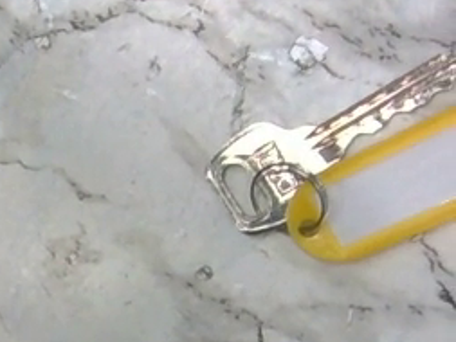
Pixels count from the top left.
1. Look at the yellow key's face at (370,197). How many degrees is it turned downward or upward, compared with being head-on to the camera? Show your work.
Normal (right, down, forward): x=-0.12, y=-0.15, z=-0.98
Result: 7° up
